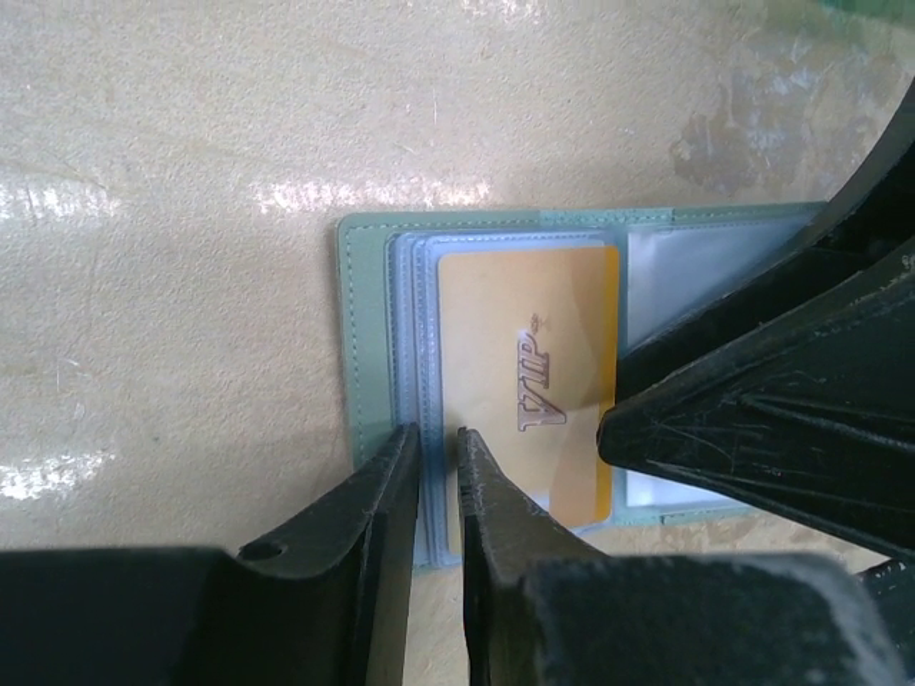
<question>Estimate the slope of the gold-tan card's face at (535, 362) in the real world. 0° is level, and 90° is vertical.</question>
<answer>7 degrees</answer>
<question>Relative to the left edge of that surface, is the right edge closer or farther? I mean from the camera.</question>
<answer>farther</answer>
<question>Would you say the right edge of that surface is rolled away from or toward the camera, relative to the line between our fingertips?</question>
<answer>away</answer>
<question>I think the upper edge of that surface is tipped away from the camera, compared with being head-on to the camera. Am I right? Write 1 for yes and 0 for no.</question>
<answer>0</answer>
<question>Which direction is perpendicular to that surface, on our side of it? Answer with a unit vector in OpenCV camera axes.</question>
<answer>[0.25, 0.16, -0.95]</answer>
